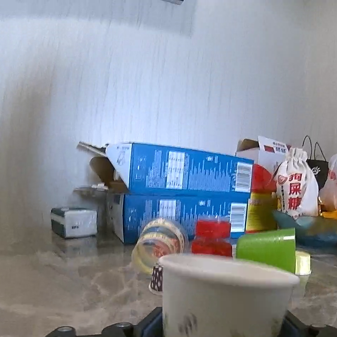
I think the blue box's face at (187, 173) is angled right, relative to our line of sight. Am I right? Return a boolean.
true
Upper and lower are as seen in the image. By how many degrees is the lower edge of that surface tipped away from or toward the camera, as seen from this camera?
0 degrees
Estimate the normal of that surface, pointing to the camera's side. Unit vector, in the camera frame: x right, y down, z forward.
[0.39, -0.02, -0.92]
